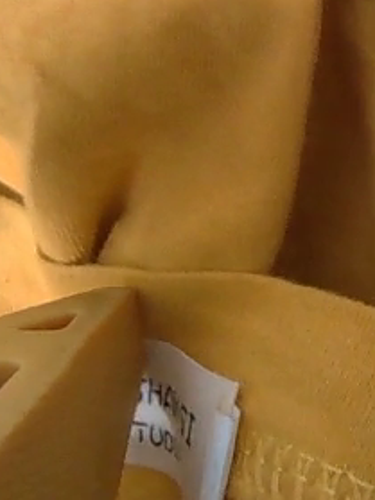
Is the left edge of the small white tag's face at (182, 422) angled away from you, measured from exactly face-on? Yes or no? Yes.
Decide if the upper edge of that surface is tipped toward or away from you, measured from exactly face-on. Toward.
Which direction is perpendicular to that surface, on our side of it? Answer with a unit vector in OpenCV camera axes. x=-0.72, y=0.17, z=-0.67
